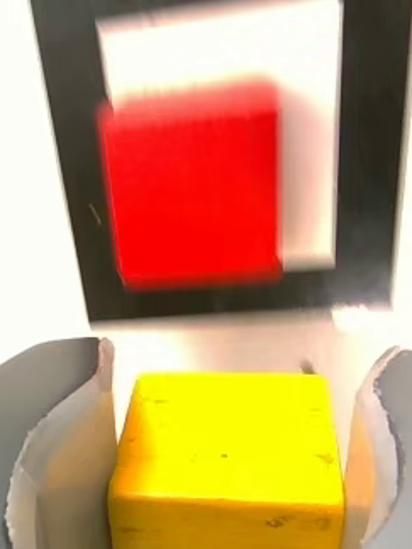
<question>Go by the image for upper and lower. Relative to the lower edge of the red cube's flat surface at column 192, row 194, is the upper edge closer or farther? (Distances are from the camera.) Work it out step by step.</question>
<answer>Normal (right, down, forward): [-0.02, 0.33, -0.94]
Result: Closer</answer>
